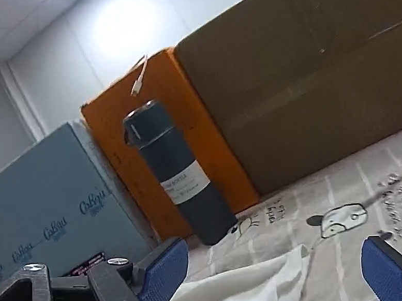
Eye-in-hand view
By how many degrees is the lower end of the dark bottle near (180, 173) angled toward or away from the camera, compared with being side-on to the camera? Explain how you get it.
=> Ends: lower (226, 236); upper (136, 109)
Axis, upper to lower (right, down, forward): (0.57, 0.82, 0.10)
Result: 7° away from the camera
